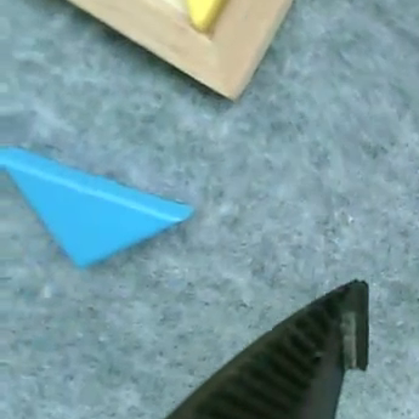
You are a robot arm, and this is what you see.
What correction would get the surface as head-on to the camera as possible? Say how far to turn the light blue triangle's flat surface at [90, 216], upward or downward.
Turn it 24 degrees up
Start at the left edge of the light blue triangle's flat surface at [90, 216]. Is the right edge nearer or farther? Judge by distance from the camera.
Nearer
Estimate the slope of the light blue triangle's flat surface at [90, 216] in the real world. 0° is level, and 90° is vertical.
3 degrees
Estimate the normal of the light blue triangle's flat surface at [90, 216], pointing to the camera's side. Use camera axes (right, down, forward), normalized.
[-0.29, 0.36, -0.89]
